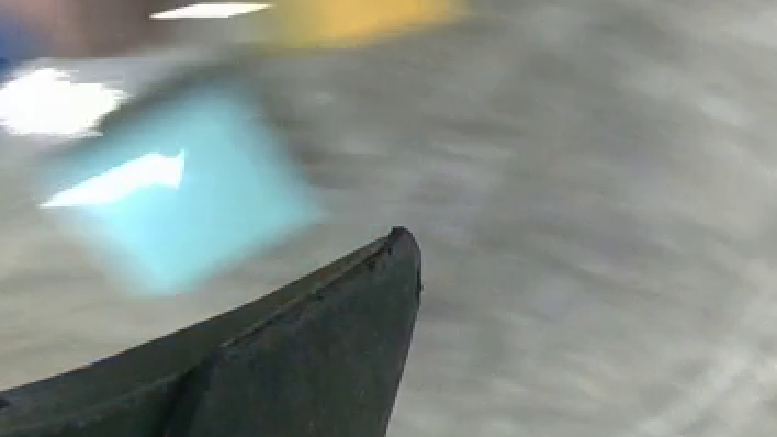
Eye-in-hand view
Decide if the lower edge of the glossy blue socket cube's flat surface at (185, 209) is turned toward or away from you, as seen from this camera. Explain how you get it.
Normal (right, down, forward): x=0.16, y=0.35, z=-0.92
Result: away
